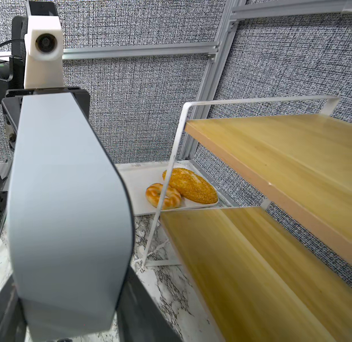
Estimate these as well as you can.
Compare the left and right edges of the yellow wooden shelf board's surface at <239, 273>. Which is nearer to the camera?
the left edge
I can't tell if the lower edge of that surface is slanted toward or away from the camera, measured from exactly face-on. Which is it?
toward the camera
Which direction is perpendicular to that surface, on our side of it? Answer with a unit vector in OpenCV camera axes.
x=0.22, y=-0.83, z=-0.52
